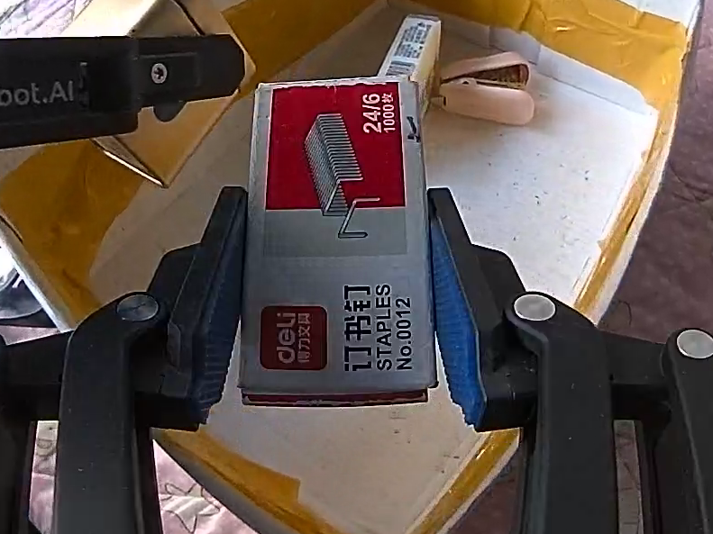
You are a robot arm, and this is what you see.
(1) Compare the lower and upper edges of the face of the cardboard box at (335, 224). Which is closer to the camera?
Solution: Lower
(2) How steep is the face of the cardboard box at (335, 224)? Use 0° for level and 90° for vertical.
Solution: 11 deg
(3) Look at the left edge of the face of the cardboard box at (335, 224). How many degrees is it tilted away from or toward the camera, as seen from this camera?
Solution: 6 deg away
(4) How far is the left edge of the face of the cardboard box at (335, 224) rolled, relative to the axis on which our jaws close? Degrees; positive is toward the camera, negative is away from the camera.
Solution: -6
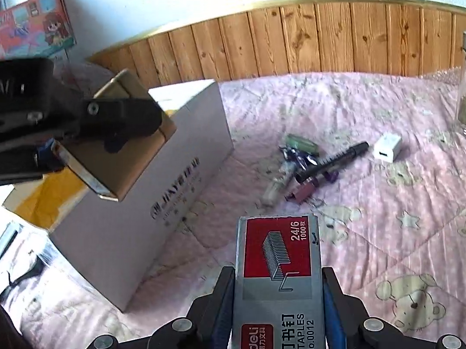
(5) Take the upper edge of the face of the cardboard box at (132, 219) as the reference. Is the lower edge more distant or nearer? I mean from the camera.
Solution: More distant
